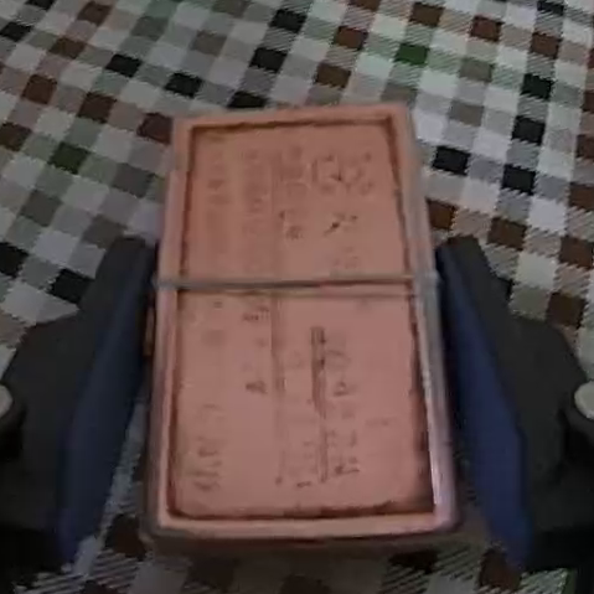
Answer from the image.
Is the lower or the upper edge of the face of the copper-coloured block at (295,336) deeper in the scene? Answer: Upper.
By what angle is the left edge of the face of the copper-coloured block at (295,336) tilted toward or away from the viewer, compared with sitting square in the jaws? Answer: 5 deg away.
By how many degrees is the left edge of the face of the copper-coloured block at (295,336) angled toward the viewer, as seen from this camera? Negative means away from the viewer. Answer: -5
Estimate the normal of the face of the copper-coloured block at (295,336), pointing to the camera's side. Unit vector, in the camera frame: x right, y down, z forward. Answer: (-0.08, -0.36, -0.93)
